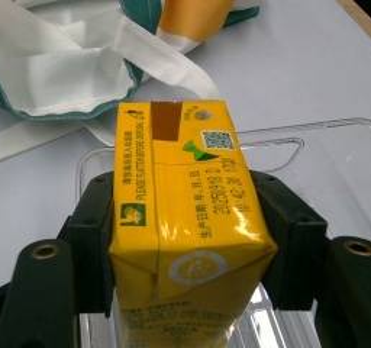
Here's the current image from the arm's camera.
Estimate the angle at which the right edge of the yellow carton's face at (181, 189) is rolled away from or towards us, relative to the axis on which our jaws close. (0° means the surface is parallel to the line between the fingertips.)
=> 0 degrees
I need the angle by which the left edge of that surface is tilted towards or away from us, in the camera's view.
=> 5 degrees towards us
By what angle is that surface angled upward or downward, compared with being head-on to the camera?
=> 35 degrees upward
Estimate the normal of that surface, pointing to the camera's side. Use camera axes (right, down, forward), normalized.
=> x=0.08, y=-0.61, z=-0.79
